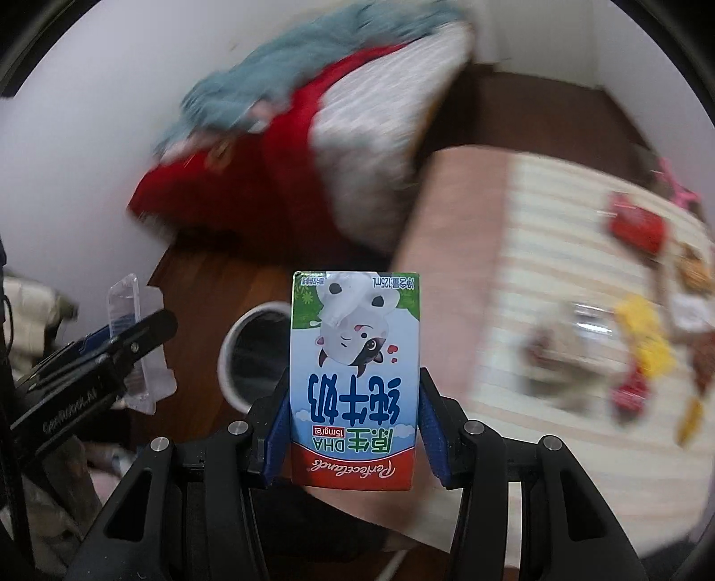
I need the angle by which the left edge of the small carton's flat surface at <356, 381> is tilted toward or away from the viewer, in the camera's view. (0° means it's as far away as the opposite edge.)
0 deg.
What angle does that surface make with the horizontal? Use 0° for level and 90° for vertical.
25 deg.
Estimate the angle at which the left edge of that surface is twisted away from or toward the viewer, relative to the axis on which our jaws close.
1 deg away from the viewer.
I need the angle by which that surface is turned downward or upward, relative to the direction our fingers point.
24 deg upward.
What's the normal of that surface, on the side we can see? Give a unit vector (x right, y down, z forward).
[0.00, -0.21, -0.98]
